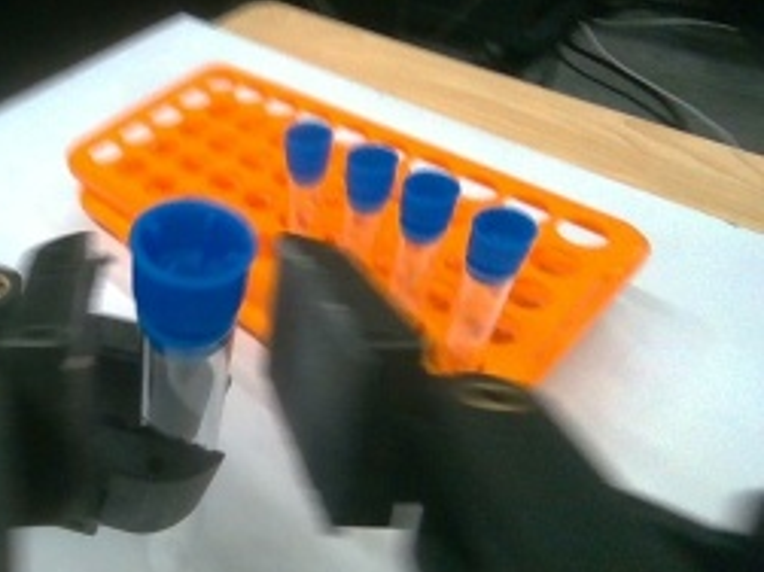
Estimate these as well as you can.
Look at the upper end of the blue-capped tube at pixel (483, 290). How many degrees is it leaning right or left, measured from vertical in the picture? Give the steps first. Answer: Ends: upper (511, 208); lower (456, 370)
Result: Right by 19°
